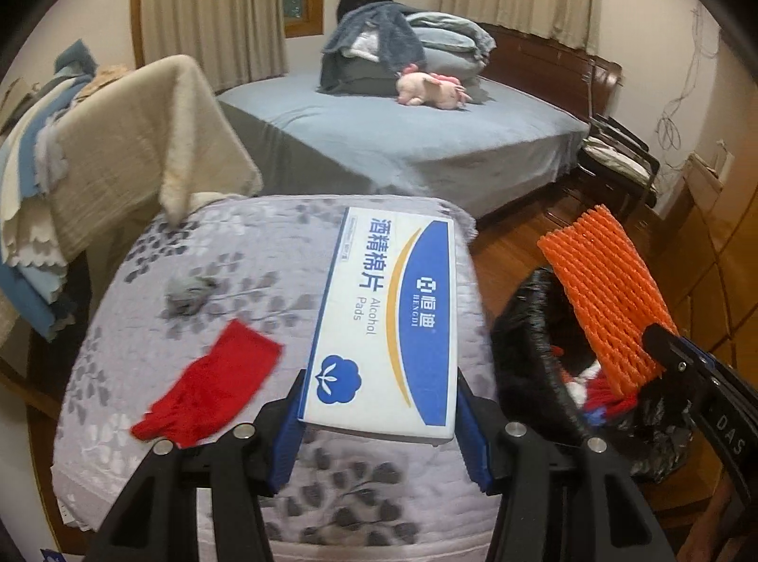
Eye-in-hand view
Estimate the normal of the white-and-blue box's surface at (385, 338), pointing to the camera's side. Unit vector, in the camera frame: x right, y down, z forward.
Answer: (0.03, -0.53, -0.84)
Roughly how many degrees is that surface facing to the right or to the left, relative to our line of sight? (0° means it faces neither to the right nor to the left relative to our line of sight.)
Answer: 3 degrees right.
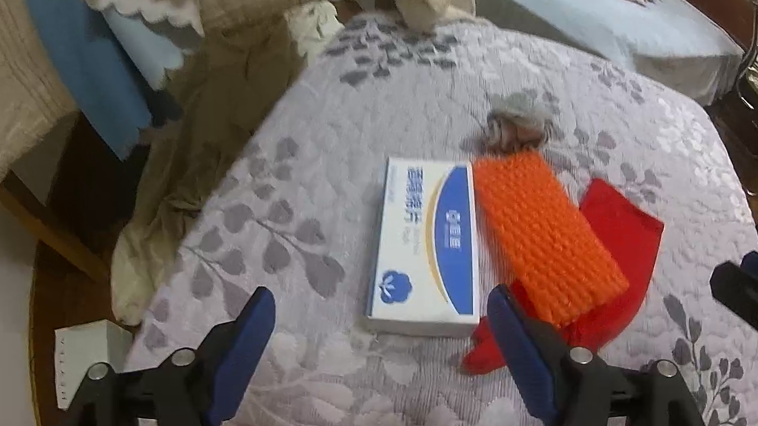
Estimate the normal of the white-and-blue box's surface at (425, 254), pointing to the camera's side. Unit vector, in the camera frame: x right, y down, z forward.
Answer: (-0.04, -0.53, -0.84)
